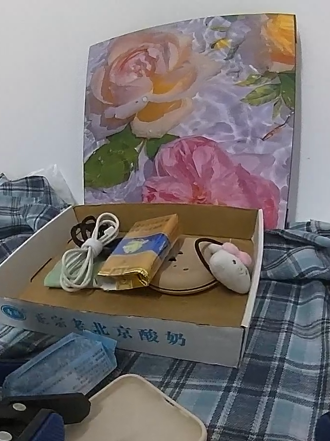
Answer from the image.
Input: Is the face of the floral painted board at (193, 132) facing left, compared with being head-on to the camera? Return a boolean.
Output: true
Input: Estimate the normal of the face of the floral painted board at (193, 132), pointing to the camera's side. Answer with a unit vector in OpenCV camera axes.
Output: [-0.49, 0.13, -0.86]
